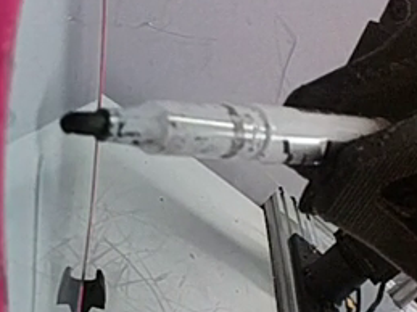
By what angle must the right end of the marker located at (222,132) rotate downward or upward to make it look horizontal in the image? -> Turn it up by 3 deg
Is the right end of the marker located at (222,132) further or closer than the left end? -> Further
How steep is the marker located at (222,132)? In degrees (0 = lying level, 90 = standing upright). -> 15 deg
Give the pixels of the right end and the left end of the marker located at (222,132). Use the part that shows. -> (384,143) and (60,125)
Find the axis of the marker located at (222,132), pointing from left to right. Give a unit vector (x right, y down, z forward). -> x=0.78, y=0.01, z=0.62
